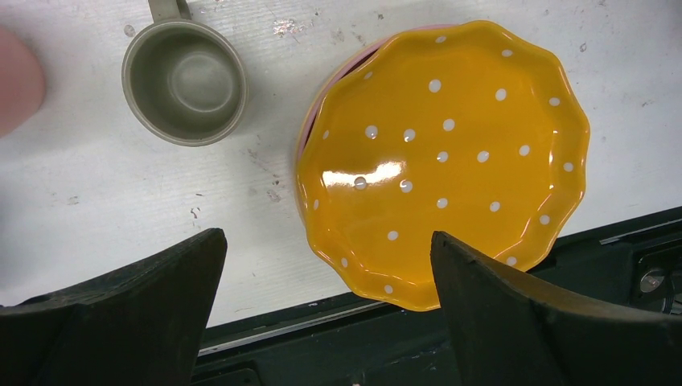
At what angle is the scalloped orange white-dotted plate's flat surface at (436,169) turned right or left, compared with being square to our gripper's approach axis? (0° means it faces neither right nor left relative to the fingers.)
right by 7°
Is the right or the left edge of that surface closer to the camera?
the left edge
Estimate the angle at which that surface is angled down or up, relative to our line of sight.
down by 17°
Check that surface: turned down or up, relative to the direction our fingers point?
up
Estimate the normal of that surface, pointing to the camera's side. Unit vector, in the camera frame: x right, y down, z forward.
(0.10, 0.34, -0.94)
